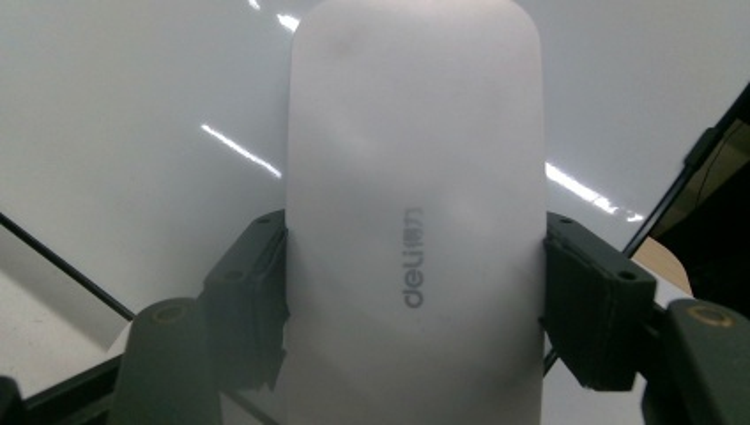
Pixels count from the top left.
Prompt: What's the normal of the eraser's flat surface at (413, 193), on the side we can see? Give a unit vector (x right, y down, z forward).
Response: x=-0.03, y=-0.10, z=-0.99

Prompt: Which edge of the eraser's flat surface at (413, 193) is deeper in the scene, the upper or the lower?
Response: The upper edge

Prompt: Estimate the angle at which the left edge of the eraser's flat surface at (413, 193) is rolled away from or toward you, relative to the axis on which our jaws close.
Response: 2° away from me

